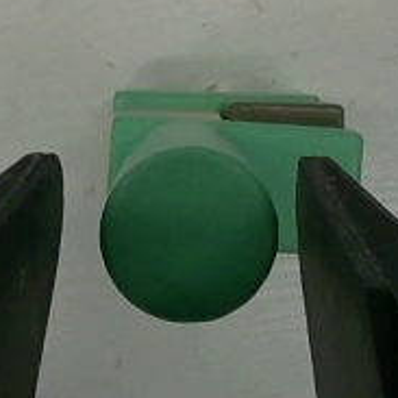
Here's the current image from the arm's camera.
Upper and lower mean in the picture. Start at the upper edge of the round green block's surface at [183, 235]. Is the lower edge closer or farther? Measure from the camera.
Farther
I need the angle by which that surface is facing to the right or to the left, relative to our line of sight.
0 degrees
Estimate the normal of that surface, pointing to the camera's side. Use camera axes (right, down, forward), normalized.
[0.01, 0.18, -0.98]
